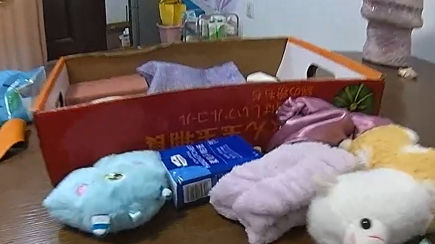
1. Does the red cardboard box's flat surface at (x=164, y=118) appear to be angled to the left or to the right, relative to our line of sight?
Right
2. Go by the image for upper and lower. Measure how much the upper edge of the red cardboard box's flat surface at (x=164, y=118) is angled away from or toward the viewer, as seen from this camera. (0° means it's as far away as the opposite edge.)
Toward by 22°
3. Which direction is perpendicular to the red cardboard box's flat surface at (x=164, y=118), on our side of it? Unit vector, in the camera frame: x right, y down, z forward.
x=0.28, y=0.39, z=-0.88
